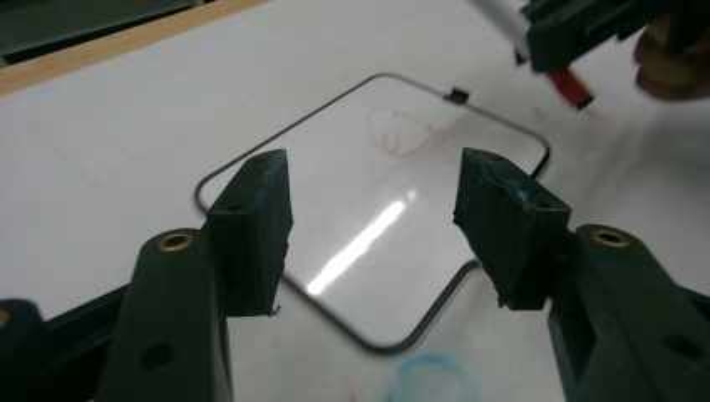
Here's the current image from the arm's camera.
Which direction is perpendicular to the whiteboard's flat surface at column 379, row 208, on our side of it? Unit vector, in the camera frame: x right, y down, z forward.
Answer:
(0.03, -0.68, -0.74)
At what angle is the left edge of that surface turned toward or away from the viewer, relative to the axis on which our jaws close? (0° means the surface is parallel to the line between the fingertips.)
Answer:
2° toward
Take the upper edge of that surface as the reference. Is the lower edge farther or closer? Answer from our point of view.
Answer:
closer
